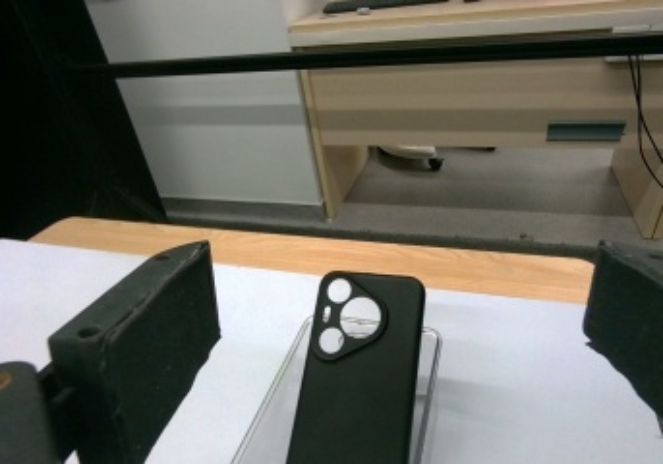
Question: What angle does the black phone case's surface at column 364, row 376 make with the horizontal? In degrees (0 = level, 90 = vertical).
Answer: 35°

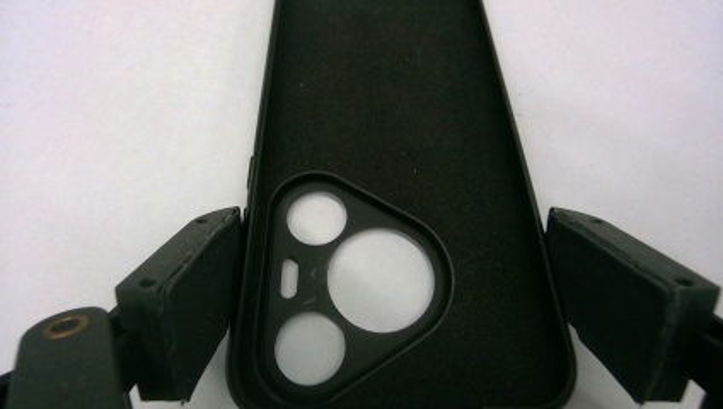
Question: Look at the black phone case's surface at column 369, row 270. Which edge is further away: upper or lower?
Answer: upper

